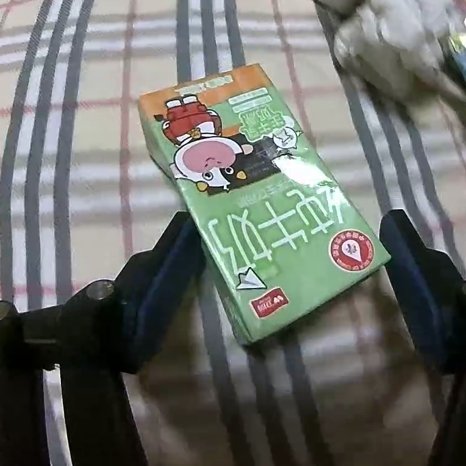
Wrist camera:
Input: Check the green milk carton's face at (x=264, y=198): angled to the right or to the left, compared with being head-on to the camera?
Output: to the right
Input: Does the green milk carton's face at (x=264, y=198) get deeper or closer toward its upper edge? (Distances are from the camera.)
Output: deeper
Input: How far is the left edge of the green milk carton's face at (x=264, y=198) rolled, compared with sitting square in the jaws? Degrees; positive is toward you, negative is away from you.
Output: 11
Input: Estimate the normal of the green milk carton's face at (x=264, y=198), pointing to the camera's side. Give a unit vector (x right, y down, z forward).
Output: x=0.08, y=-0.34, z=-0.94
